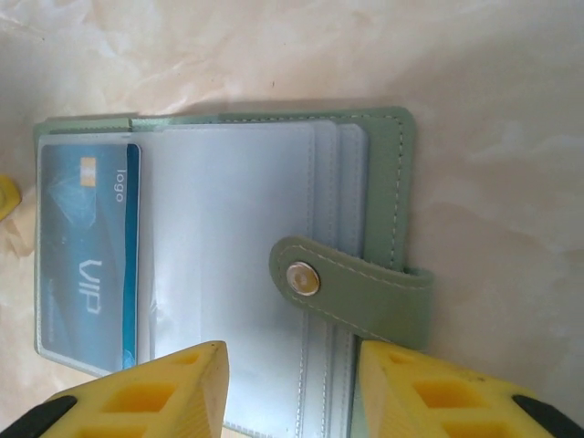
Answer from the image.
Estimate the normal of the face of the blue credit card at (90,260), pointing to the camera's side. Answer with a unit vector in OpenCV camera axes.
[-0.42, 0.08, -0.90]

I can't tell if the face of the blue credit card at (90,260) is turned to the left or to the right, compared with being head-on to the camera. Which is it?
left

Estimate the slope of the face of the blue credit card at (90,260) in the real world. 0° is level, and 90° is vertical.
1°

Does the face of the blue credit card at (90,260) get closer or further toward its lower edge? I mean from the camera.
further

